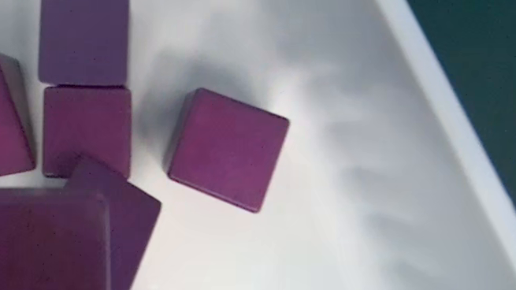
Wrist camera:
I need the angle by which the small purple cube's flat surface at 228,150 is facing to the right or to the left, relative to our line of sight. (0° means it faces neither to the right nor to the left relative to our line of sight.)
10° to the right

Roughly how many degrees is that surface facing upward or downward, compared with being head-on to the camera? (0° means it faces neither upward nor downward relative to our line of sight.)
2° downward

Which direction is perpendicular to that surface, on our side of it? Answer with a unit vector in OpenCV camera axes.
[0.22, 0.02, -0.97]

